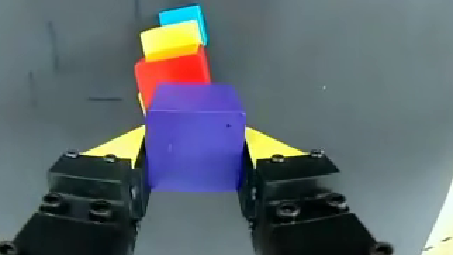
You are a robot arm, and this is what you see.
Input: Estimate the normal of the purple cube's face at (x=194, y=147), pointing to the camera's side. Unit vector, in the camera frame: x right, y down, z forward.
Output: [0.07, 0.39, -0.92]
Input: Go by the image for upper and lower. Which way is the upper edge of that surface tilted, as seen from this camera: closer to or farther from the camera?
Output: Closer.
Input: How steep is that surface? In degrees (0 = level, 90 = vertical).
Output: 1°.
